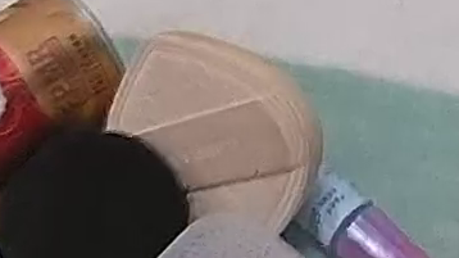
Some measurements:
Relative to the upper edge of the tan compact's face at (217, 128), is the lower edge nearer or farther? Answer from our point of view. farther
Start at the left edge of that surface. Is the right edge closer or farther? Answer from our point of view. closer
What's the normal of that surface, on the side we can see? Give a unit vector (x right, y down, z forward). (-0.50, 0.25, -0.83)
